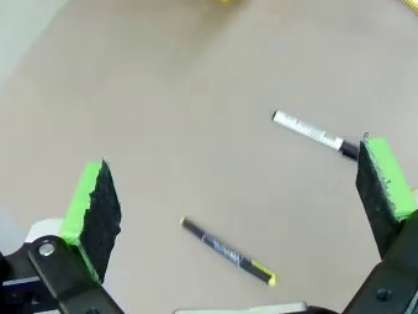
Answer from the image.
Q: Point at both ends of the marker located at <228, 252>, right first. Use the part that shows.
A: <276, 282> and <180, 220>
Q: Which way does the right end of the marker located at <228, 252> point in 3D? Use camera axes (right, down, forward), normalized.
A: [0.82, 0.53, -0.23]
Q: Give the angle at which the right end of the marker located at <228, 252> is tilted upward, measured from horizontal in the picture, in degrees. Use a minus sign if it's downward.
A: -33
